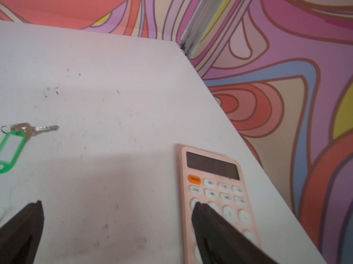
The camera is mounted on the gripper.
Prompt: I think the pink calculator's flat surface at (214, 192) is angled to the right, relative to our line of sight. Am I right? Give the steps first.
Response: Normal (right, down, forward): x=0.50, y=-0.47, z=-0.73
Result: yes

